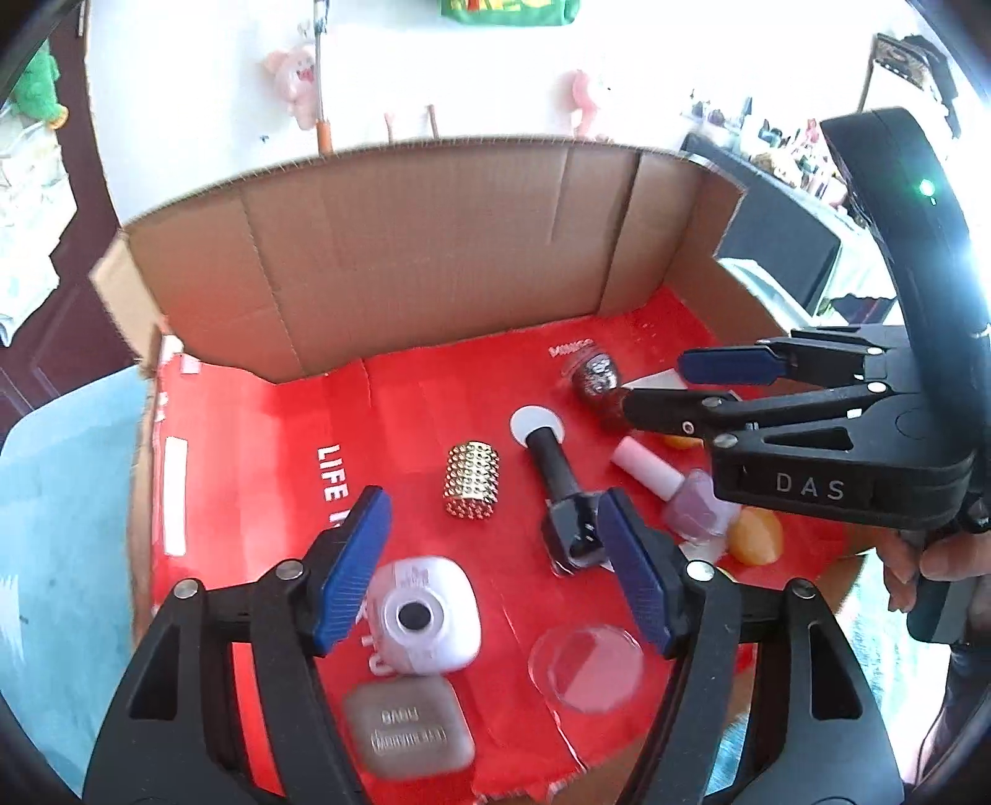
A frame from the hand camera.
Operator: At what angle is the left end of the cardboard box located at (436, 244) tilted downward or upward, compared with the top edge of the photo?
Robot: down by 7 degrees
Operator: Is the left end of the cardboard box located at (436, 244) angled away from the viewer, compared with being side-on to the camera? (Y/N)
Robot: N
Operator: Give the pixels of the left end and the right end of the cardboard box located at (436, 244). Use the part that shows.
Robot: (101, 330) and (786, 251)
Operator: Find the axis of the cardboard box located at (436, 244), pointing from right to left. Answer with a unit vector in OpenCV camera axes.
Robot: x=-0.94, y=0.20, z=-0.29
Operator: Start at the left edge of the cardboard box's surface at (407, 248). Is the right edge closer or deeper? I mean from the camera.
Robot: deeper
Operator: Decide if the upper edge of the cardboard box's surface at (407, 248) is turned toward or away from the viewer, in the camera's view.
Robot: toward
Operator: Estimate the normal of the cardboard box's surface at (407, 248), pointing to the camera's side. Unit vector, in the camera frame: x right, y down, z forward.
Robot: x=0.36, y=0.77, z=-0.52
